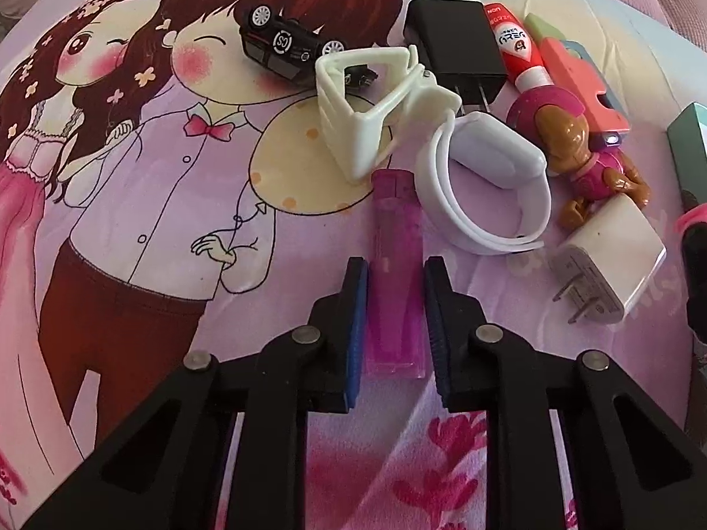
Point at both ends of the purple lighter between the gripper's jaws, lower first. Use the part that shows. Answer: (398, 379) and (394, 169)
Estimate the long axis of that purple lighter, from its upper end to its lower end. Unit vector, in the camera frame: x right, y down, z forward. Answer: [-0.03, 0.97, -0.26]
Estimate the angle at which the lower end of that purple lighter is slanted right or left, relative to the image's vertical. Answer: 1° right
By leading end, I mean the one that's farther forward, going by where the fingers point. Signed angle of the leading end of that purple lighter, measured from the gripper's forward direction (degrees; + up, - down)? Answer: 45
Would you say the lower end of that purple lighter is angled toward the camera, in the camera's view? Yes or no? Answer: yes
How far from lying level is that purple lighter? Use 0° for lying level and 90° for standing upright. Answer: 0°
